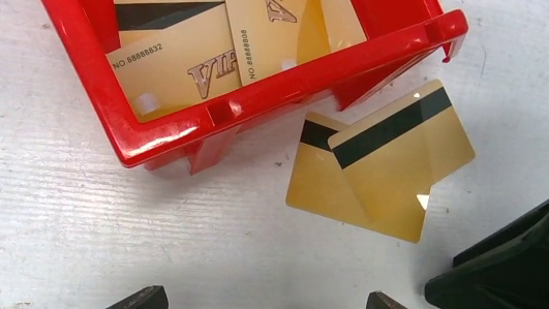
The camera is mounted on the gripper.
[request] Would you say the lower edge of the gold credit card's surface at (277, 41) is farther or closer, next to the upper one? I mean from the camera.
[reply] Closer
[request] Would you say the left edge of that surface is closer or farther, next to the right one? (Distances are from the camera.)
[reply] Closer
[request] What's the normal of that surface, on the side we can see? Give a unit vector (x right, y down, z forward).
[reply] (0.38, -0.29, -0.88)
